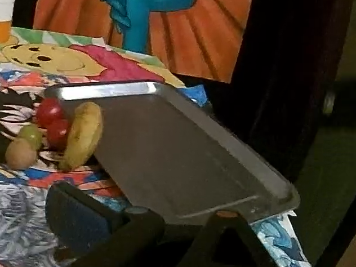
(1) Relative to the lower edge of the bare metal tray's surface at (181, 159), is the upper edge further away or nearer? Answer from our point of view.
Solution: Further away.
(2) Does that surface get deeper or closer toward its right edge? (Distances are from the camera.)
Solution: Deeper.
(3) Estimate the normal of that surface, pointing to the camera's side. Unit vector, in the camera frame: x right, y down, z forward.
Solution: (0.27, -0.87, -0.42)
